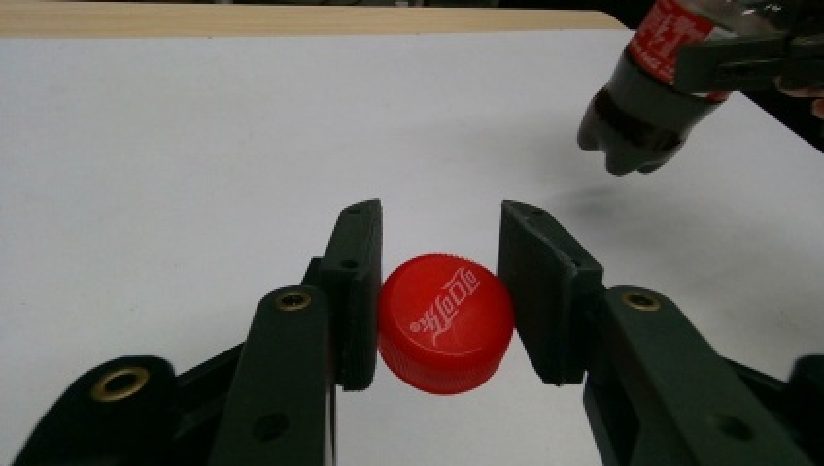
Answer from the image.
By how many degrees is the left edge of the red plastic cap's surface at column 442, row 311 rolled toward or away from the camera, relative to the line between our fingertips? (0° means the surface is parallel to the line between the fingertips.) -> Toward by 5 degrees.
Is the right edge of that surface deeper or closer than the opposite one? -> Deeper.
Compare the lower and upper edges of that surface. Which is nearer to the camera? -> Lower.
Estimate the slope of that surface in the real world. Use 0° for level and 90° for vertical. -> 7 degrees.
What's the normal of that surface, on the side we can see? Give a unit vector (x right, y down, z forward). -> (0.10, -0.59, -0.80)
